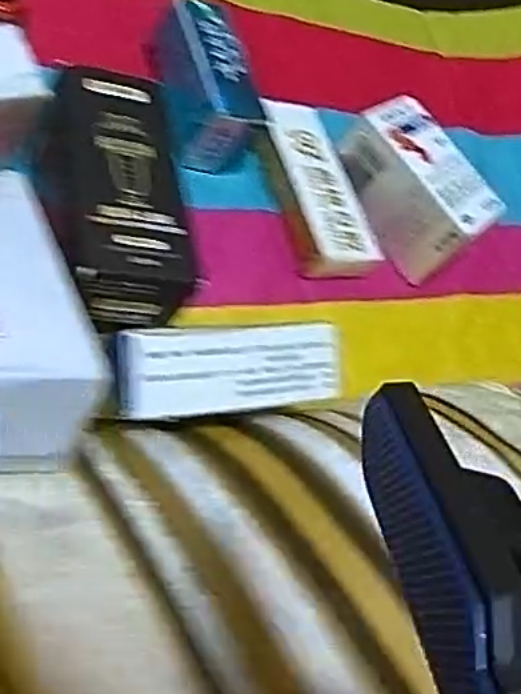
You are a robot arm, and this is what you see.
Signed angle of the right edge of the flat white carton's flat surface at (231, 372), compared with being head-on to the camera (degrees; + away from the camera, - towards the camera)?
34

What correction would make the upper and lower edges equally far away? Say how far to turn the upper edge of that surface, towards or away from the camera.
turn it 3 deg away from the camera

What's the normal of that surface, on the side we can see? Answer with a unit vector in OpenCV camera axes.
(0.58, 0.01, -0.81)

